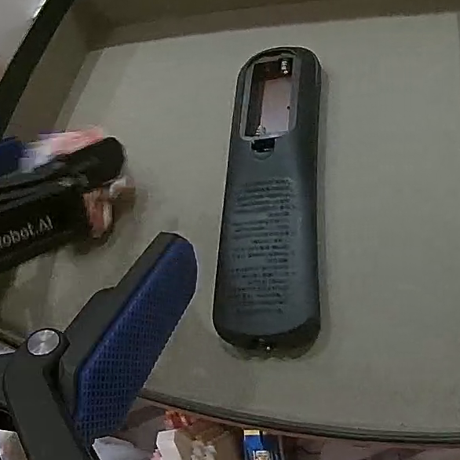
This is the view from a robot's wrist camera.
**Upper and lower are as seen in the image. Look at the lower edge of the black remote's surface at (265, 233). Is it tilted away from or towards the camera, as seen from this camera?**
Towards the camera.

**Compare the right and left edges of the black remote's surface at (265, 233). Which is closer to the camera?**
The right edge.

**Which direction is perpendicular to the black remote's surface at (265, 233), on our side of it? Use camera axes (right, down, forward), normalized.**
x=-0.45, y=-0.34, z=-0.83

